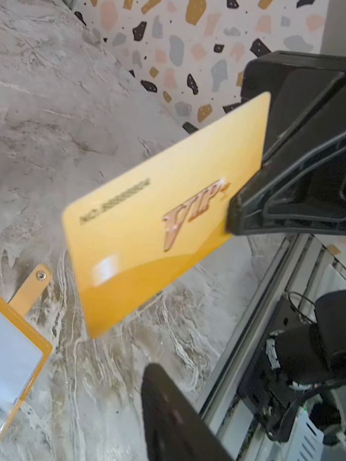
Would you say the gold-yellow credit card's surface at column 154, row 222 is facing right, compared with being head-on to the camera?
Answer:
yes
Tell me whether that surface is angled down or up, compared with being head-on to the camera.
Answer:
down
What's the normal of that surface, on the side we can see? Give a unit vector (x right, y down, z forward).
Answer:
x=0.72, y=0.46, z=-0.53
